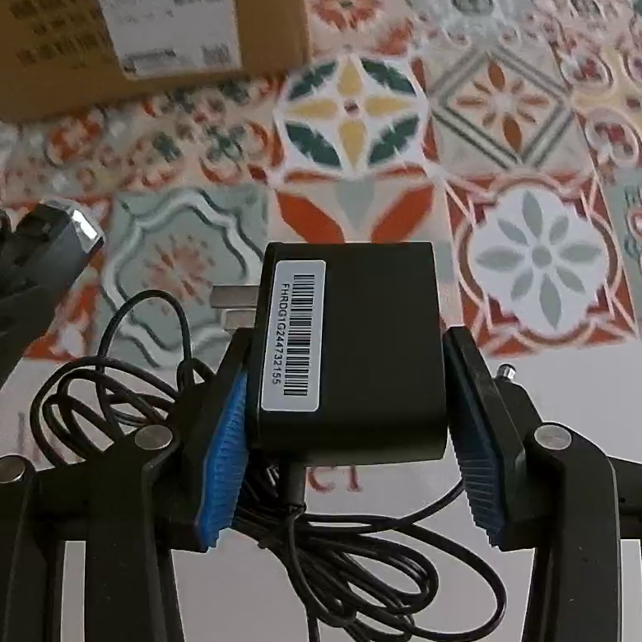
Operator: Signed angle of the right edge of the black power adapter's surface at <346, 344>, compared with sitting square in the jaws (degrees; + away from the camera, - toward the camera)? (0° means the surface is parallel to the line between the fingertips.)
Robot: -3
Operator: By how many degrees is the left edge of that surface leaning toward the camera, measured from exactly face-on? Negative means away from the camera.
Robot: -3
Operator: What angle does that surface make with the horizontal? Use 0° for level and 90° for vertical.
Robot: 12°.
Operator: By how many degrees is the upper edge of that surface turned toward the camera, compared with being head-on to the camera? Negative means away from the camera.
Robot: -26
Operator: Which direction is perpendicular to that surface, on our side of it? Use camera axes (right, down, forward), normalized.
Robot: (-0.09, -0.47, -0.88)
